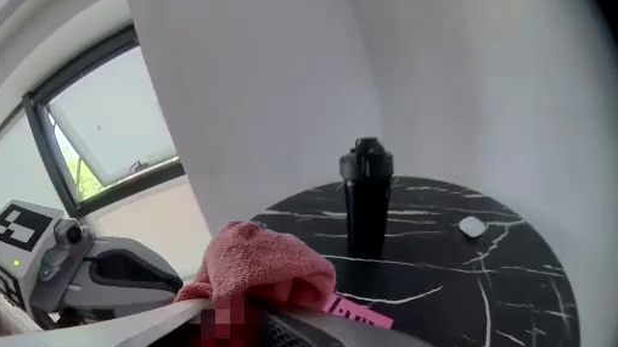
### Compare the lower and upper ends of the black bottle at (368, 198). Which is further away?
the lower end

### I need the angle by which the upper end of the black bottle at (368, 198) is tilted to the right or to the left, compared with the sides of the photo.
to the left by 1 degree

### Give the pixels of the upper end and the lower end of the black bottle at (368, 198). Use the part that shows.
(364, 138) and (365, 257)

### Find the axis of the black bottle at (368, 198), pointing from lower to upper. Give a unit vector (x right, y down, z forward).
(-0.20, -0.89, -0.42)

